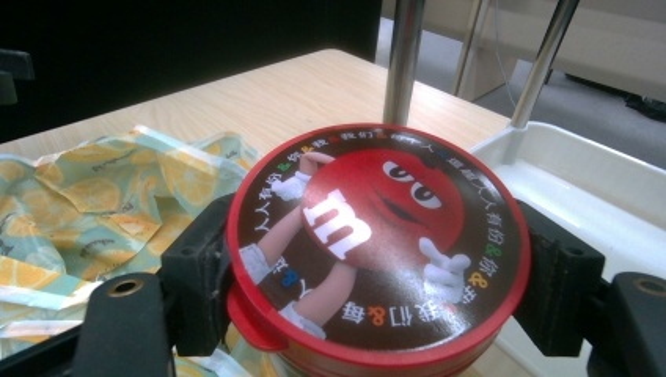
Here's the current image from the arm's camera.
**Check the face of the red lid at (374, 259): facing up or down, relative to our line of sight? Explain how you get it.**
Normal (right, down, forward): (0.04, -0.66, -0.75)
Result: Up.

